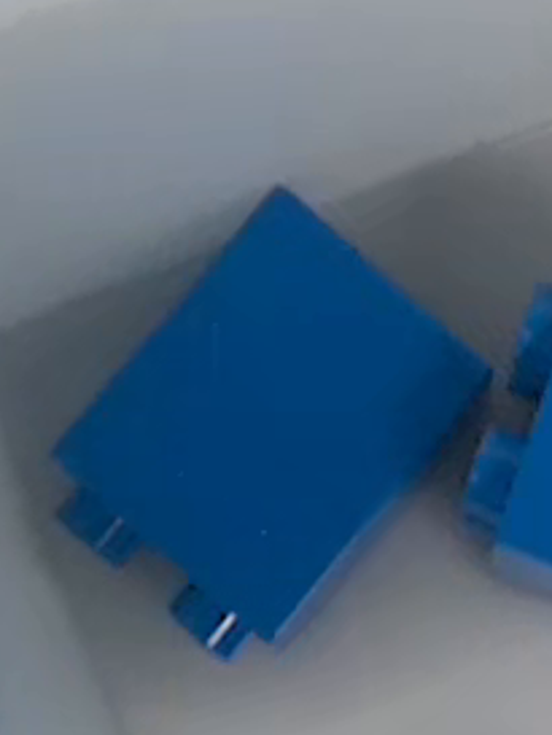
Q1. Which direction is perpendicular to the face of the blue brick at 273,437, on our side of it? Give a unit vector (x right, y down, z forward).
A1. x=-0.12, y=-0.19, z=-0.98

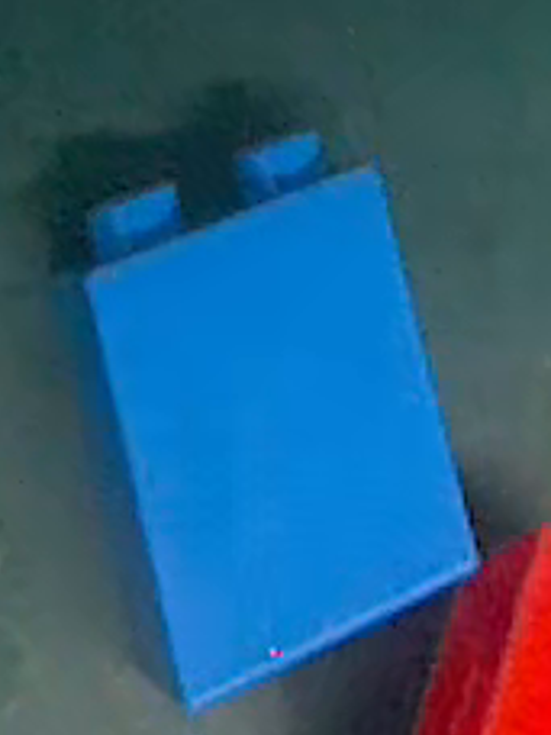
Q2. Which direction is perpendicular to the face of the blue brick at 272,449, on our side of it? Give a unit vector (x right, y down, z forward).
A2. x=0.29, y=0.08, z=-0.95

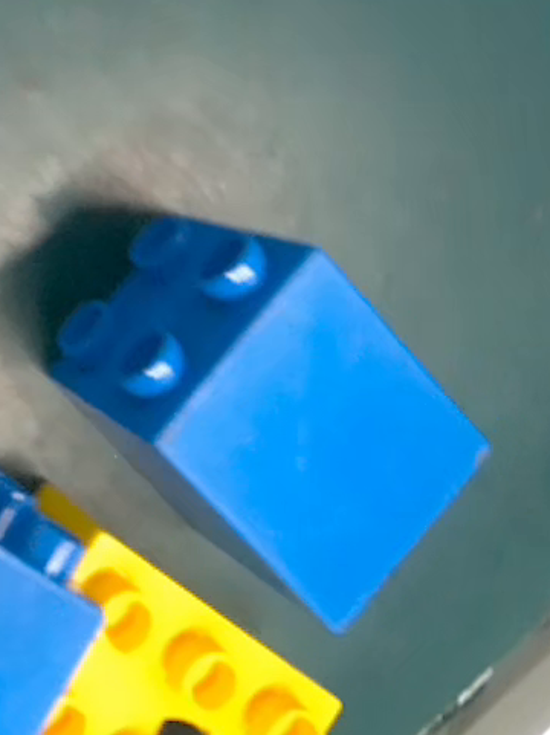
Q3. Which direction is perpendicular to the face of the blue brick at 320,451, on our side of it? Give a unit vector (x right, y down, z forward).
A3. x=0.55, y=0.28, z=-0.79

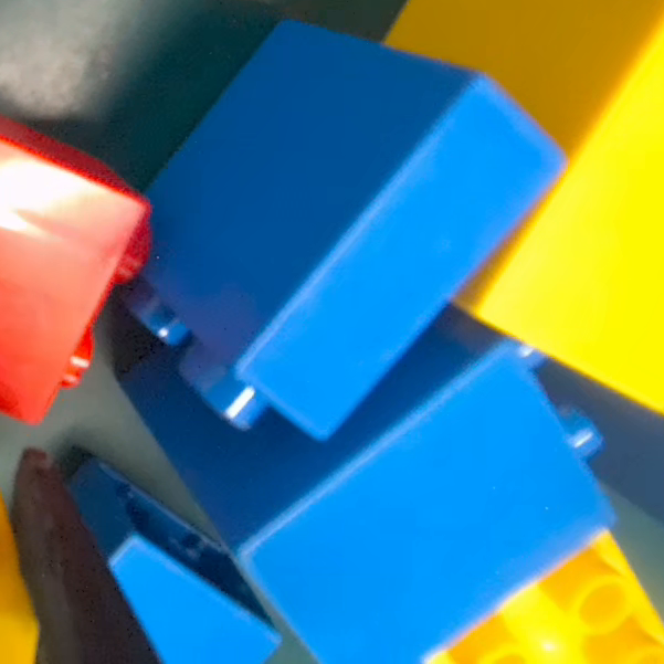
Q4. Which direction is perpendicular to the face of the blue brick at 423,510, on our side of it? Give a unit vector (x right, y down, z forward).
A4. x=0.53, y=0.52, z=-0.67

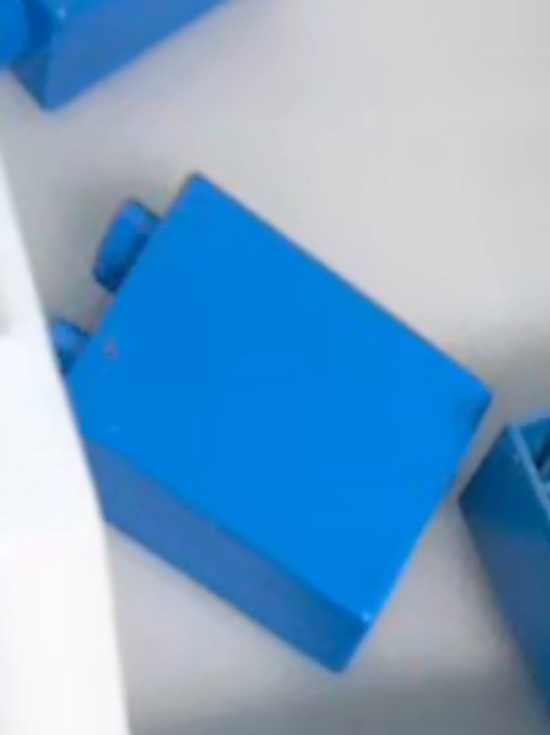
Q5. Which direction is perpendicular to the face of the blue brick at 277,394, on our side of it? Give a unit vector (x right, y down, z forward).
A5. x=0.16, y=-0.42, z=-0.89

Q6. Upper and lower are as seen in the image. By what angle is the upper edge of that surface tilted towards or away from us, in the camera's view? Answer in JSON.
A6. {"direction": "away", "degrees": 24}

